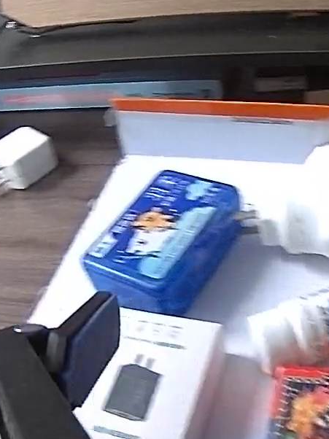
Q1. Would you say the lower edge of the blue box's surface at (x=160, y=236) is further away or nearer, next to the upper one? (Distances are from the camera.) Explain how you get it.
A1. Normal (right, down, forward): [-0.17, -0.72, -0.67]
Result: nearer

